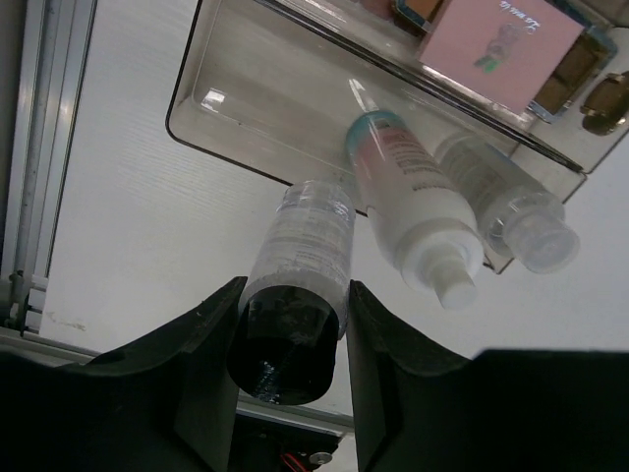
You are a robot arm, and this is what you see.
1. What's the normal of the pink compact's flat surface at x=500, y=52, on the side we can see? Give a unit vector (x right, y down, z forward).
[0.07, 0.56, -0.83]
